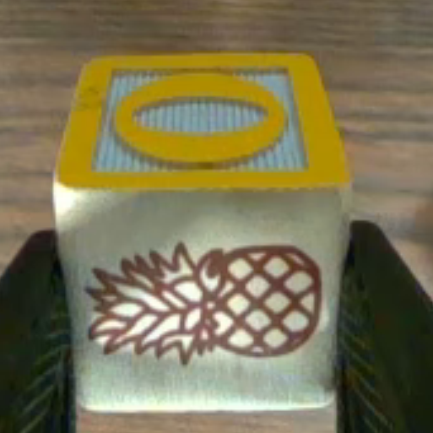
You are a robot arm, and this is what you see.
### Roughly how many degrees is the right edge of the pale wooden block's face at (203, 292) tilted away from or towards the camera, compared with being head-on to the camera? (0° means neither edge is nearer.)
towards by 1°

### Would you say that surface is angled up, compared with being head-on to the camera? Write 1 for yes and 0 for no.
0

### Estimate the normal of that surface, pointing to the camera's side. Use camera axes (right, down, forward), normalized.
[0.00, 0.57, -0.82]

